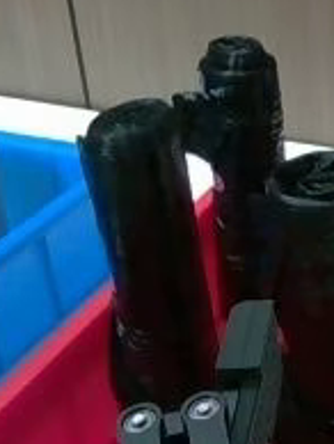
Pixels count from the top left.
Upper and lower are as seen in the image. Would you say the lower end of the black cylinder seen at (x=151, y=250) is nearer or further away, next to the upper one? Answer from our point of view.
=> further away
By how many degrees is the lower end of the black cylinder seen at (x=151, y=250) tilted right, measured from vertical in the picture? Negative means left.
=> 8
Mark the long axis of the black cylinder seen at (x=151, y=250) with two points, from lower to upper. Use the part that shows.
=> (x=174, y=407) and (x=130, y=101)
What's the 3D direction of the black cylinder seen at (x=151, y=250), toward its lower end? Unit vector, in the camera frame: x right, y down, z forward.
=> x=0.14, y=0.87, z=0.47
